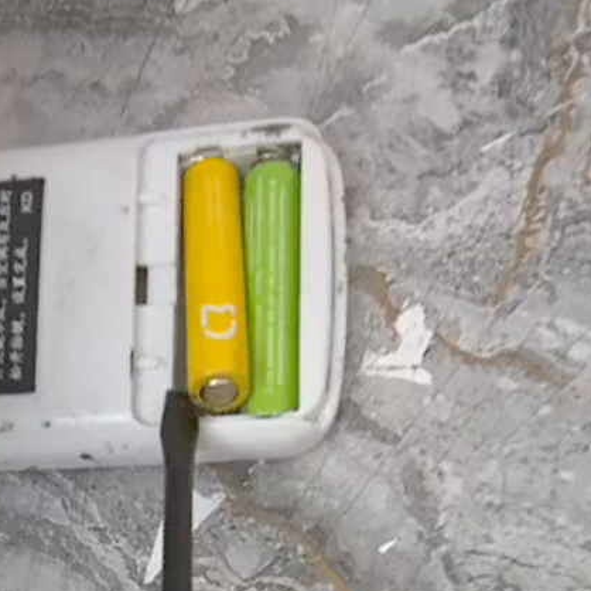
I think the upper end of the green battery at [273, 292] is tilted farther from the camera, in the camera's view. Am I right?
yes
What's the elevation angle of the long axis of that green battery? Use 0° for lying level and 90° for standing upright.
6 degrees
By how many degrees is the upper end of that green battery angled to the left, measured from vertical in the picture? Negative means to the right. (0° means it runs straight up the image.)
1
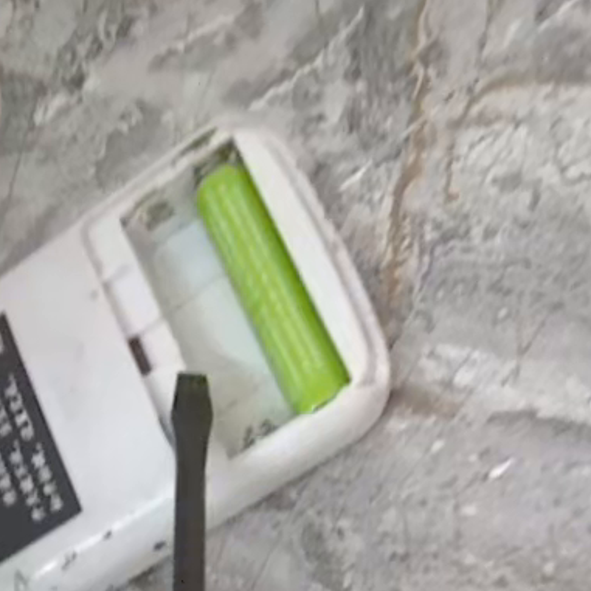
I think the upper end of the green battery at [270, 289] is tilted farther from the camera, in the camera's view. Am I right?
yes
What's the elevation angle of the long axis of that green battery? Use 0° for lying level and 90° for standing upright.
8 degrees
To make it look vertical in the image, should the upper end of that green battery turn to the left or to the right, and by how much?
turn it to the right by 25 degrees
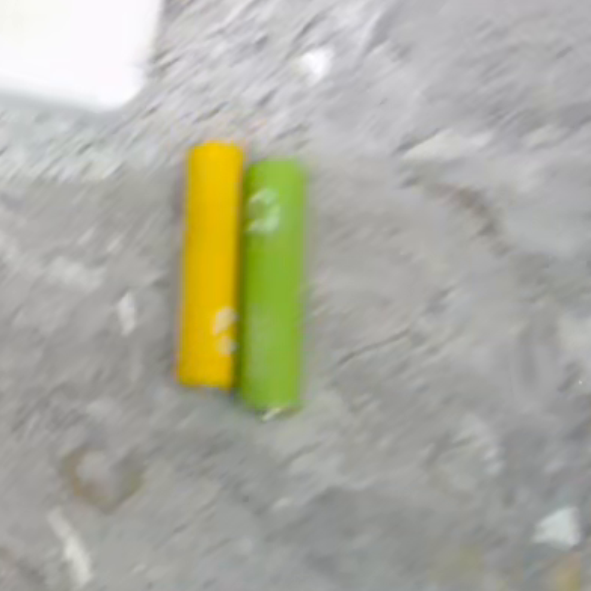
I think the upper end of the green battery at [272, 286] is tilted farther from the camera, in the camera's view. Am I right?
yes
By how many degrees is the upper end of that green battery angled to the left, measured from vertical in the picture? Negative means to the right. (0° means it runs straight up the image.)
-2
